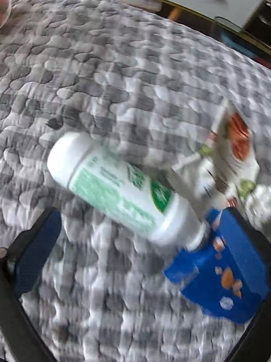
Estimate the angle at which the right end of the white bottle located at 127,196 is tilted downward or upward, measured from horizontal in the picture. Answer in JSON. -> {"direction": "down", "degrees": 33}
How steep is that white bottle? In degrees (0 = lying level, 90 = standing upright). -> 2°.
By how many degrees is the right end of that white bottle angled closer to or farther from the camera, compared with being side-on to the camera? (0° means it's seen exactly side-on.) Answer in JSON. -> {"direction": "farther", "degrees": 5}
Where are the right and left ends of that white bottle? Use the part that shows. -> 203,241 and 53,146
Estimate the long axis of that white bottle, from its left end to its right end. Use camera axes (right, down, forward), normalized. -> x=0.84, y=0.54, z=0.06
